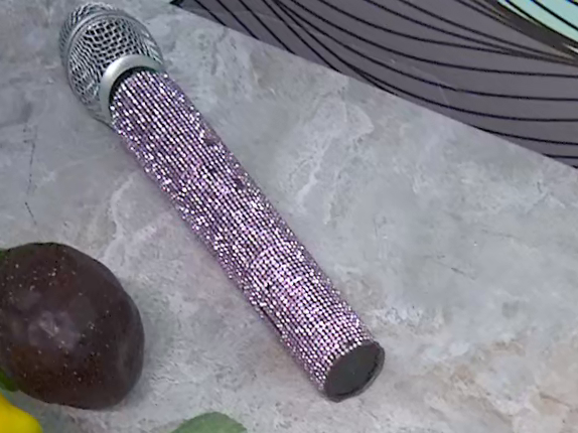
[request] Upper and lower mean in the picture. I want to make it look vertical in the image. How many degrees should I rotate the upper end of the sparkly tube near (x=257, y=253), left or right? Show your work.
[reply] Ends: upper (x=123, y=77); lower (x=361, y=390)
Result: turn it 37° right
